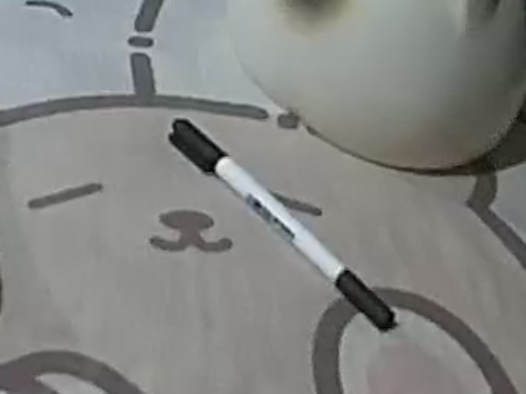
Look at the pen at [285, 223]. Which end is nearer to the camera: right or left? Right.
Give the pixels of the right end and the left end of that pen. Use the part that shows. [393, 326] and [174, 122]
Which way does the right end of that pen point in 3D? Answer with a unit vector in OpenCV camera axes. (0.64, 0.57, -0.51)
